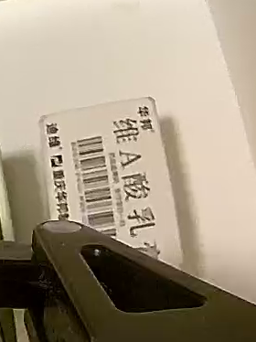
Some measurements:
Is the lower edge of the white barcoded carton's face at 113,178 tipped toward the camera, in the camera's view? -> yes
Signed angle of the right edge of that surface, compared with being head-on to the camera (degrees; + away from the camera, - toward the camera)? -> 7
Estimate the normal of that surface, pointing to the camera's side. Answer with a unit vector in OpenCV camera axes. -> x=0.13, y=-0.34, z=-0.93
